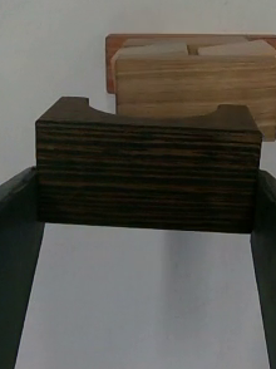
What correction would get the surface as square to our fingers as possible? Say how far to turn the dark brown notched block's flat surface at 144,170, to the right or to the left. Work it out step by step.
Normal (right, down, forward): (-0.09, 0.32, -0.94)
Fingers: (0.04, -0.85, 0.53)
Result: Turn it 2 degrees to the right
